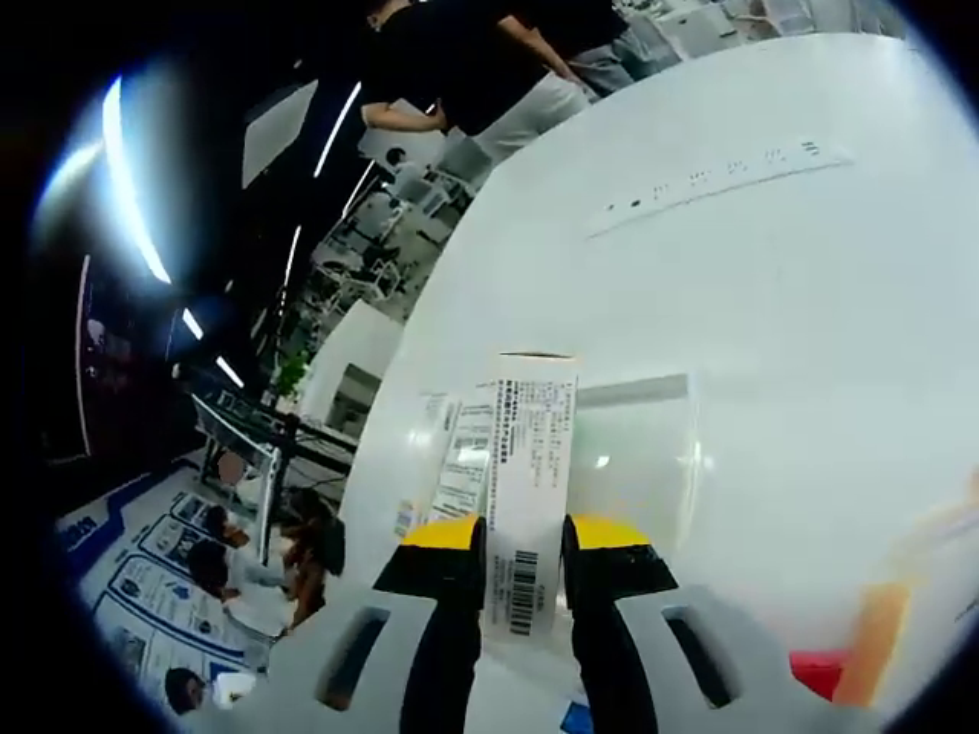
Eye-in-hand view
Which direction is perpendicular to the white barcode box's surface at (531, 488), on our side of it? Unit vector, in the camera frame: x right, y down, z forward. (-0.18, -0.13, -0.97)
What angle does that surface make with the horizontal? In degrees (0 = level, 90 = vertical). 46°
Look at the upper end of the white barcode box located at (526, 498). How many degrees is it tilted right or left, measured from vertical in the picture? 4° right
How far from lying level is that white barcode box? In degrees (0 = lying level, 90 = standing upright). 20°
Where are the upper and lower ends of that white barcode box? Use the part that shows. (535, 353) and (515, 639)
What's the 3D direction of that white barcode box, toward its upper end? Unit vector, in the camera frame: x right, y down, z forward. (0.07, -0.99, 0.11)
